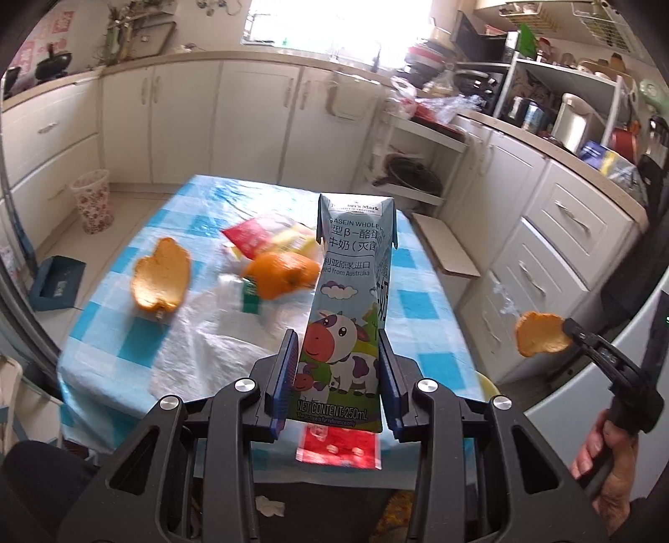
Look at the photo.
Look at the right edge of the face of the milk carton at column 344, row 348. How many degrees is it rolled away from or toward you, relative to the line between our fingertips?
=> toward me by 7°
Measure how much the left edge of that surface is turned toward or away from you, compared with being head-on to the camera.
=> away from me by 4°
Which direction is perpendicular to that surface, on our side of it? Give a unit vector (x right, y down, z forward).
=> [-0.10, -0.40, -0.91]
